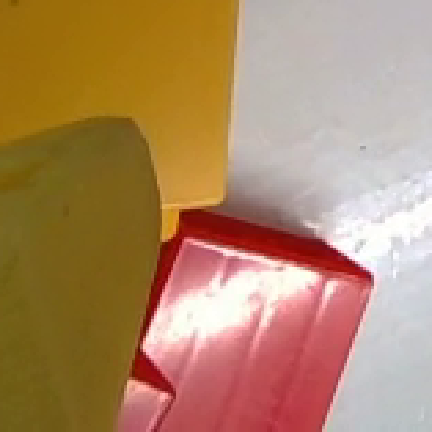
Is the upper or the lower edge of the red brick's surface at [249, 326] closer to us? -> the upper edge
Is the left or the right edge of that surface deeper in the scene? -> the right edge
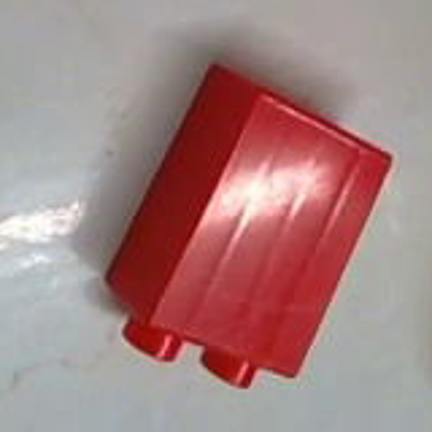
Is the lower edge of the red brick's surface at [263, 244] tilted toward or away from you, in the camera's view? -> away from me
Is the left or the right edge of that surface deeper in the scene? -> the right edge
